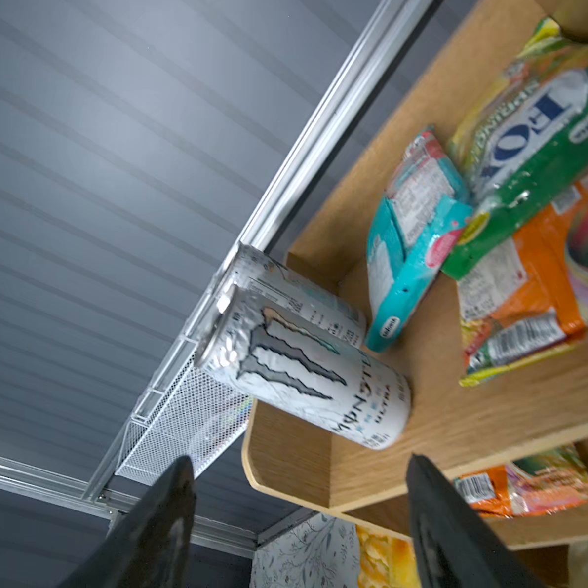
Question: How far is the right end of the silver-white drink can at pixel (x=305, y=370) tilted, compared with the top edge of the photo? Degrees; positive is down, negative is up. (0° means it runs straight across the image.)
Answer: 27

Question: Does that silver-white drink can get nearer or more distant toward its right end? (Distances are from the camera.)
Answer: more distant

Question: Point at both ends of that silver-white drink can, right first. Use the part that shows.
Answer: (x=406, y=421) and (x=209, y=323)

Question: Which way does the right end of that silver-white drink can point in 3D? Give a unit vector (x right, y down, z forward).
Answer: x=0.84, y=0.46, z=0.29

